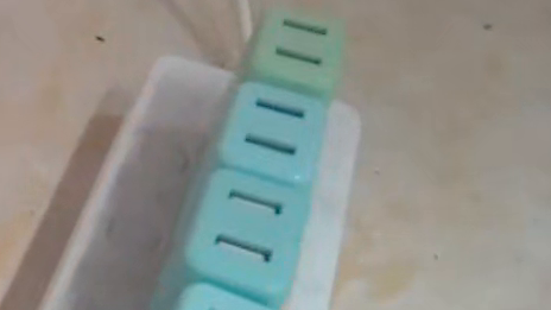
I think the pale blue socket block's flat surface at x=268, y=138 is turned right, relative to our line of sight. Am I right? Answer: Yes
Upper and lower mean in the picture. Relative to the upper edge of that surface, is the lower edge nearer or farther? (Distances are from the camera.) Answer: Nearer
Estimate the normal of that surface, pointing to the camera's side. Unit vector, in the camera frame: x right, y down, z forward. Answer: (0.35, -0.78, -0.51)
